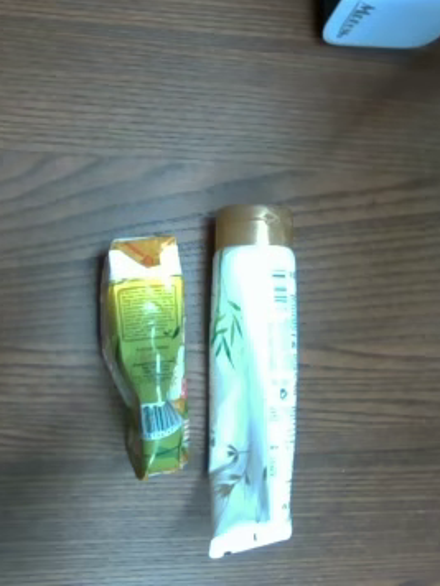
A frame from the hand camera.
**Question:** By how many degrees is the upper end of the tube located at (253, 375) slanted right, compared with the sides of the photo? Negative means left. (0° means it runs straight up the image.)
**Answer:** 1

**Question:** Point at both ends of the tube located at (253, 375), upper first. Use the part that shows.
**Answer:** (255, 206) and (251, 560)

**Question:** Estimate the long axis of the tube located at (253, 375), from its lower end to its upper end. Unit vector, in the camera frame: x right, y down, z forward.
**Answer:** x=0.01, y=-1.00, z=0.05

